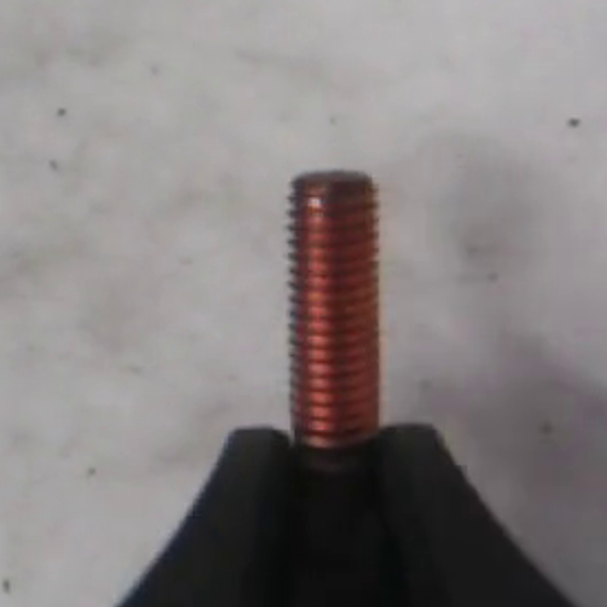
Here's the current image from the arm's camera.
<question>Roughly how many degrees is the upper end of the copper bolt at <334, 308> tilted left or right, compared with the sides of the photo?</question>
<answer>left by 1 deg</answer>
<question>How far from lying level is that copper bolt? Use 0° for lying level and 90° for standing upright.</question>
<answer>8 deg</answer>
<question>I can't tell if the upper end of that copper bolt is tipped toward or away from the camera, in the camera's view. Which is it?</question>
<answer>toward</answer>
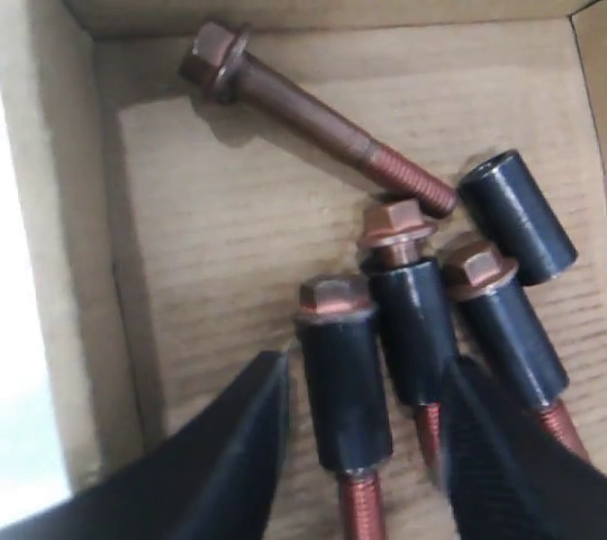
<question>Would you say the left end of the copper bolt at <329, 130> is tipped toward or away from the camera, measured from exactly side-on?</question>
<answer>toward</answer>
